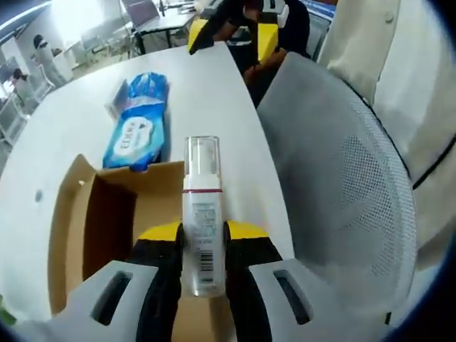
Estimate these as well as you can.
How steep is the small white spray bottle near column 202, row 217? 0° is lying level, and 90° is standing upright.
12°
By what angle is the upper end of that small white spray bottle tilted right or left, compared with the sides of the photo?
2° left
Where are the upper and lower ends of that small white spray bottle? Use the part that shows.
column 200, row 136 and column 205, row 296
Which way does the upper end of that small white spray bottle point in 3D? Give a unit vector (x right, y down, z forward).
(-0.08, -0.95, 0.29)
